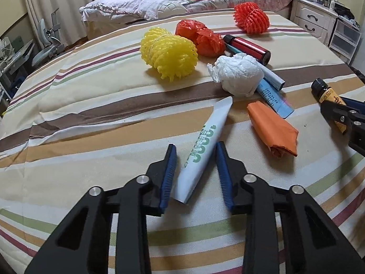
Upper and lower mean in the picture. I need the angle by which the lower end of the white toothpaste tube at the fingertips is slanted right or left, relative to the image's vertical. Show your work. Ends: lower 177,200; upper 227,95
Result: Left by 25 degrees.
